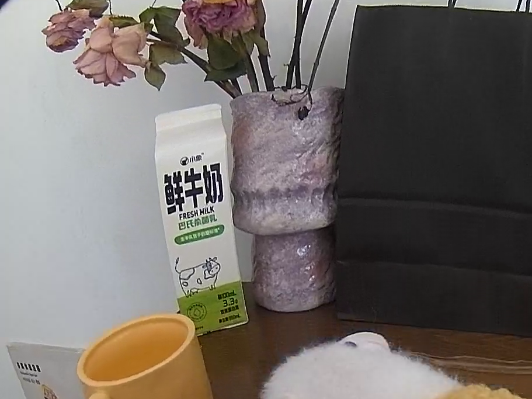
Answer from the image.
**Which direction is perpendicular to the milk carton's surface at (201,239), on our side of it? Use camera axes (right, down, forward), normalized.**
[0.19, 0.13, -0.97]

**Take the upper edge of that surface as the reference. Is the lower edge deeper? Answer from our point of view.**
yes

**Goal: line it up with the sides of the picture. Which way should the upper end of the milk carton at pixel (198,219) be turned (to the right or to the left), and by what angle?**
turn it right by 8°

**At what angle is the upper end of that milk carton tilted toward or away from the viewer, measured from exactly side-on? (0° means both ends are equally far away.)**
toward by 9°

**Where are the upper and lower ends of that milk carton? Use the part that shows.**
(189,107) and (219,330)

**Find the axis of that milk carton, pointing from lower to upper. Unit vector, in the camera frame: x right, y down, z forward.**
[-0.12, -0.98, -0.14]

